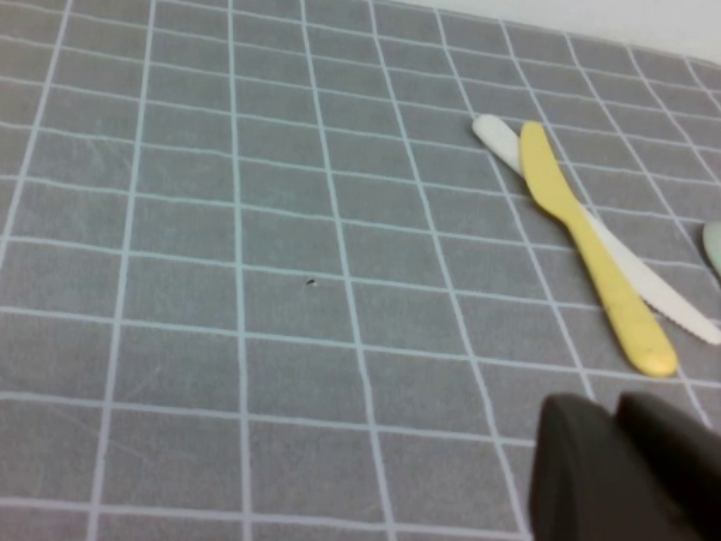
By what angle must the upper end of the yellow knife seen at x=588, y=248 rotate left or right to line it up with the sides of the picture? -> turn it right by 31 deg
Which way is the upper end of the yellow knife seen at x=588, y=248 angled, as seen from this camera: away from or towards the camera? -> away from the camera
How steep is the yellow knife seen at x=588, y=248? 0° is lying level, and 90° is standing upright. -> 1 deg
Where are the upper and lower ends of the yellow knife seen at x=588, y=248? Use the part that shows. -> x=516, y=128 and x=666, y=376
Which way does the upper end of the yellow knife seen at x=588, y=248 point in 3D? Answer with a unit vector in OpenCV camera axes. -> x=-0.20, y=-0.69, z=0.69
